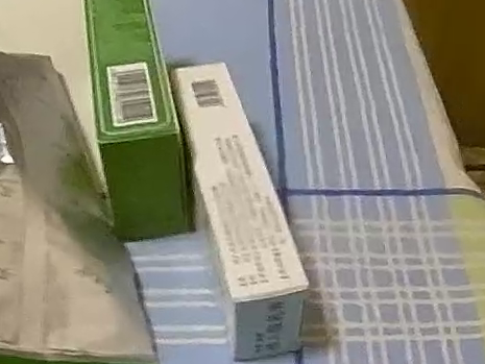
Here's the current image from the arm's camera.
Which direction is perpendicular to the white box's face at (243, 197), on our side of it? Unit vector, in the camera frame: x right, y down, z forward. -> [0.00, -0.69, -0.72]
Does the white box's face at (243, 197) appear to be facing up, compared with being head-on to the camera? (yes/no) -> Yes.
